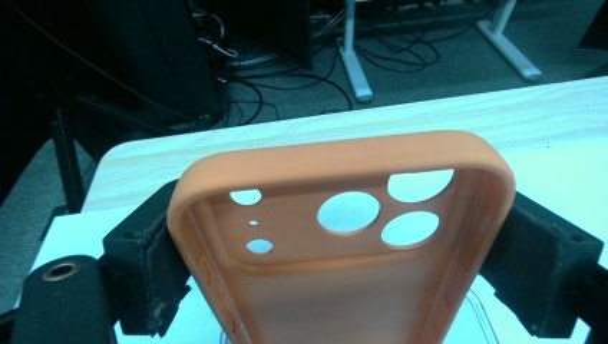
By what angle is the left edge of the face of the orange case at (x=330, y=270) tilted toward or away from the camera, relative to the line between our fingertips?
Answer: 1° toward
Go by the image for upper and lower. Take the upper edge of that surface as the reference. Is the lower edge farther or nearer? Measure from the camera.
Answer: farther
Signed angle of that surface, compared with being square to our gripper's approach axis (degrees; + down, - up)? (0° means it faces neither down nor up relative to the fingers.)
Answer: 17
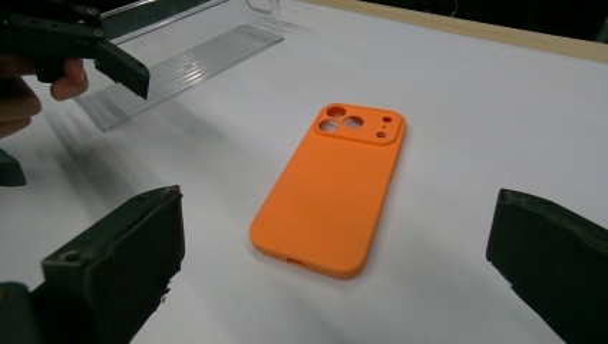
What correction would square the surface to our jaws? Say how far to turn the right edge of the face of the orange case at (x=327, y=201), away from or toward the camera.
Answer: turn it 8° away from the camera
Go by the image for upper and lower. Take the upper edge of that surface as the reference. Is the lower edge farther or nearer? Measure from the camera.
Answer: nearer
